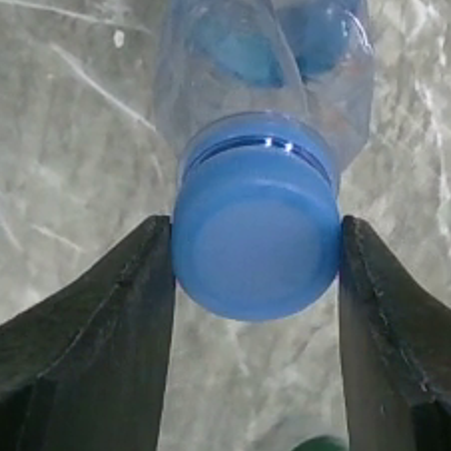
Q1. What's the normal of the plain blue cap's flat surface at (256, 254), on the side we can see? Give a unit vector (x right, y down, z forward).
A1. (0.07, 0.53, -0.84)

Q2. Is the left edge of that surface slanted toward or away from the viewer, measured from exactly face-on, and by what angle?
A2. 7° toward

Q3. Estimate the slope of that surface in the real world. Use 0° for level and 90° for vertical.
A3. 14°

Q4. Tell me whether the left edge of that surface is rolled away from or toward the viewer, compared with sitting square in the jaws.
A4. Toward

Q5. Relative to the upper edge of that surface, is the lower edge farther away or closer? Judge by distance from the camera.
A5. Farther away

